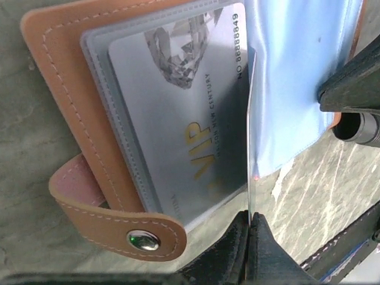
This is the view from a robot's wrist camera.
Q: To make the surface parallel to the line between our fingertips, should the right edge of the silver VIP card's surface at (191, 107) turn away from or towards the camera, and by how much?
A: turn it 49 deg towards the camera
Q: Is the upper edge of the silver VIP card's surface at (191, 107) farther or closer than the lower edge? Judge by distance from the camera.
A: closer
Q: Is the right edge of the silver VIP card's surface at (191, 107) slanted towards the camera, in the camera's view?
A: no
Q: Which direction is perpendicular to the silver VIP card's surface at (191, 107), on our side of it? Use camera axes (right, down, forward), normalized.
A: [0.62, 0.38, -0.69]
